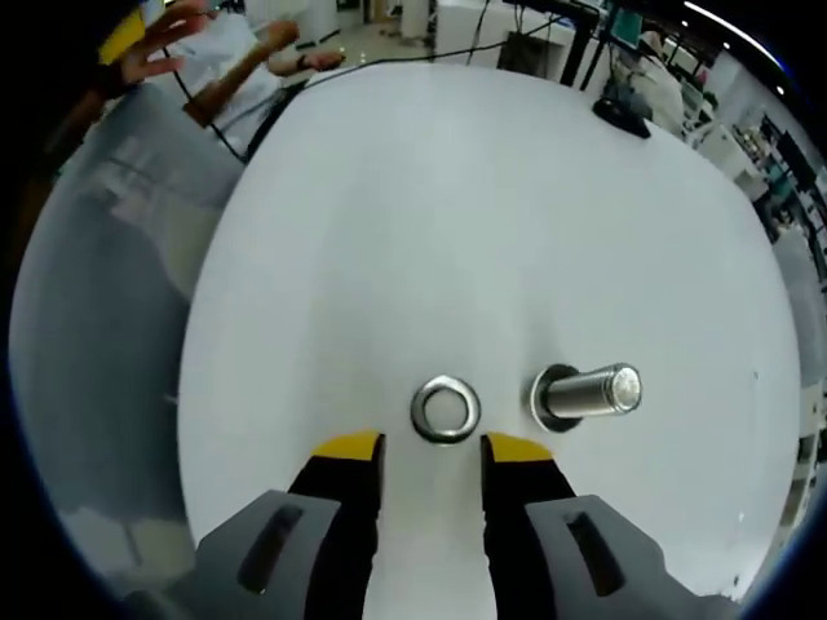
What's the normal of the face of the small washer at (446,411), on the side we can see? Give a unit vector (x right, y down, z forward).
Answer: x=-0.01, y=-0.34, z=-0.94
